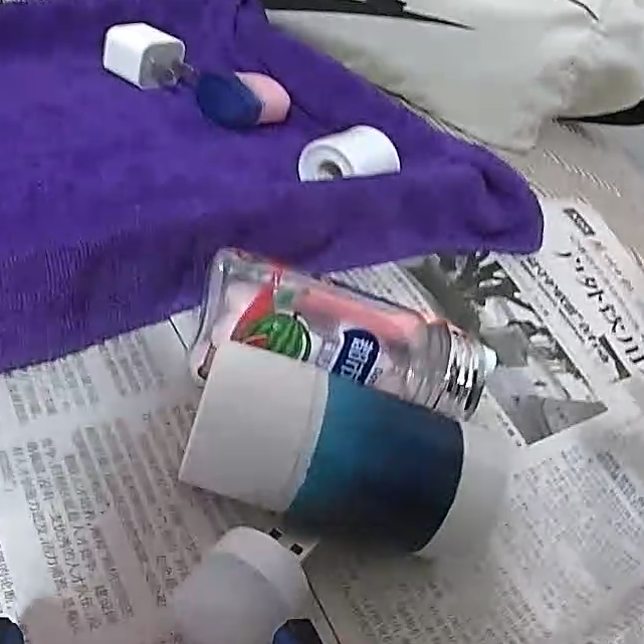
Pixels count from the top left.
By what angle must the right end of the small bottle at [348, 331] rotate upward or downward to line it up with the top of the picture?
turn it 21 deg up
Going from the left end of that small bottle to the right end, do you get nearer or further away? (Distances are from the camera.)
further away
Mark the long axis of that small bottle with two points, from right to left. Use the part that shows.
[487, 389] and [206, 281]
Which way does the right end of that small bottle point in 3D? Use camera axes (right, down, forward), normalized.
(0.88, 0.32, 0.36)
